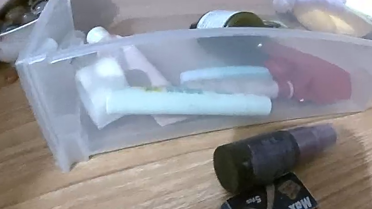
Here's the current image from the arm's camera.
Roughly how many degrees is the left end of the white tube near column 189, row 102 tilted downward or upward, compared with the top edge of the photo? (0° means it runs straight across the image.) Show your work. Ends: left column 106, row 102; right column 271, row 107
Result: up by 2°
